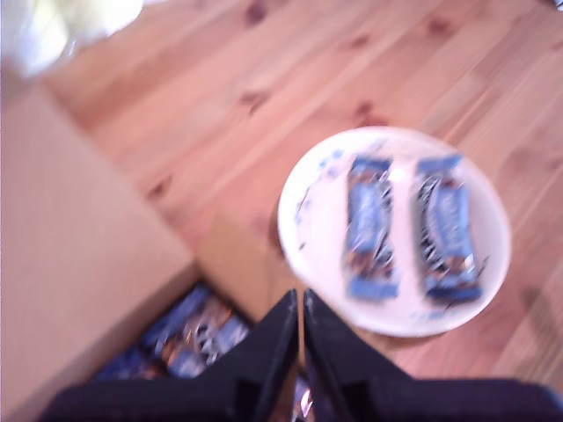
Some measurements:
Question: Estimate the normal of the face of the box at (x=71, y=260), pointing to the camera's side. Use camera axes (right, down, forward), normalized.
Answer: [0.40, -0.07, -0.91]

